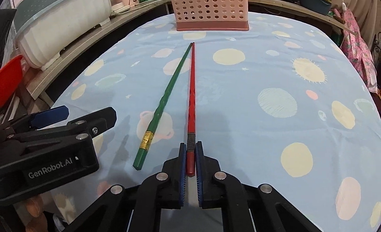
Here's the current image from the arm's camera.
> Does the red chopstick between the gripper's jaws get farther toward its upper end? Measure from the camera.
yes
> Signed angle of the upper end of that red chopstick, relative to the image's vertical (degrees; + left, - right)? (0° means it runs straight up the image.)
-1
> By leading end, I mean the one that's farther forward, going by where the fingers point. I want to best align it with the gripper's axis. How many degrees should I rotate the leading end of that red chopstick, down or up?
turn it down by 34°
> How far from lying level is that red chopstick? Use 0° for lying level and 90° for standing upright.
2°
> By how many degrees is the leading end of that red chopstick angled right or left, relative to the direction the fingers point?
right by 1°
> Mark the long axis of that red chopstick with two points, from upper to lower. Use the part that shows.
(193,42) and (190,176)
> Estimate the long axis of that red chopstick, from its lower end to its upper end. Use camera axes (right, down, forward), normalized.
x=0.02, y=-0.77, z=0.64
